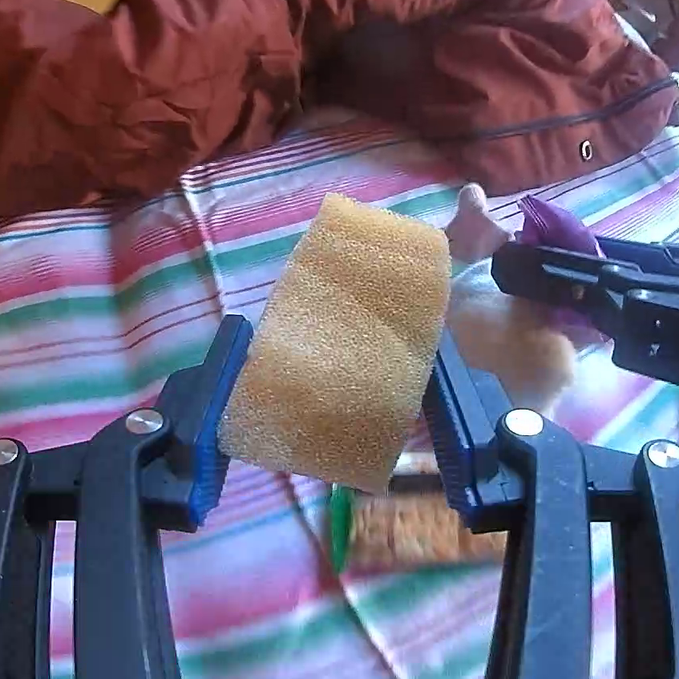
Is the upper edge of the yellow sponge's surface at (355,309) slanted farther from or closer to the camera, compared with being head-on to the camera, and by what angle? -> 24 degrees farther from the camera
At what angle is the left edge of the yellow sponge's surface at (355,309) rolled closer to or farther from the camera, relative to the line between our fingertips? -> 6 degrees closer to the camera
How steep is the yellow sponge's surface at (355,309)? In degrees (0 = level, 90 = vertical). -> 6 degrees
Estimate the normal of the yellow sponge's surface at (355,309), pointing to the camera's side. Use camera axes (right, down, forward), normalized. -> x=0.14, y=-0.34, z=-0.93
